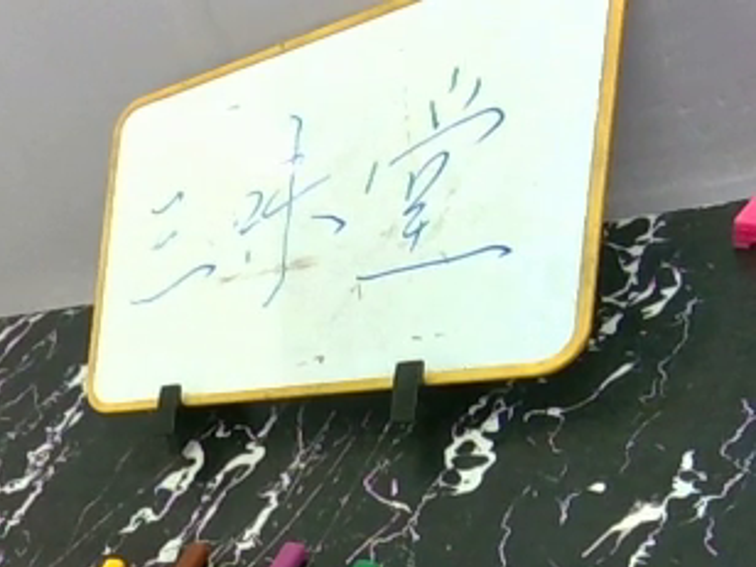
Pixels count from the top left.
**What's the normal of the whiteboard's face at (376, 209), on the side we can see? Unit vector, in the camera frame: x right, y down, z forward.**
x=-0.43, y=-0.34, z=-0.84

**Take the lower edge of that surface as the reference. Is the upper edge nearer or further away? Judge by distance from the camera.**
Further away.

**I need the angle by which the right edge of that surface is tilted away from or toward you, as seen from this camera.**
Toward by 28 deg.

